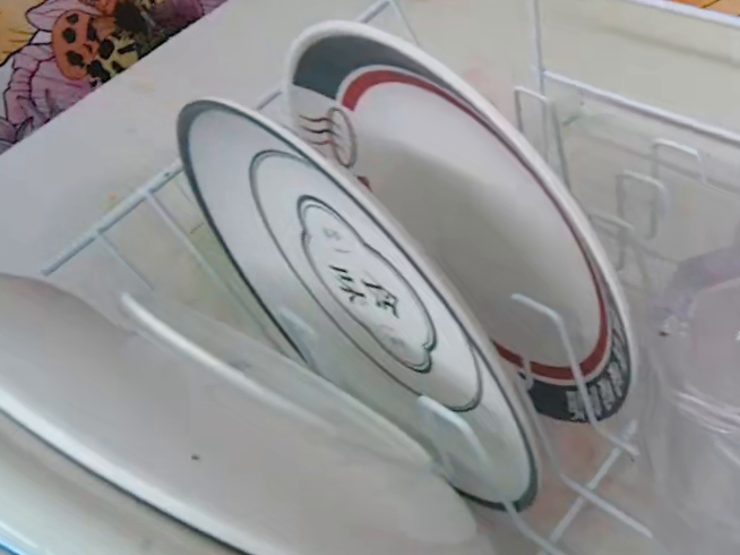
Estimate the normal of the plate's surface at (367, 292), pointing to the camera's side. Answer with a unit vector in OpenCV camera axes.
x=-0.71, y=0.61, z=-0.34
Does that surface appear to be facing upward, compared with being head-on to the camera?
No.
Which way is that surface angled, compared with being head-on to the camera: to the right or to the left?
To the left.
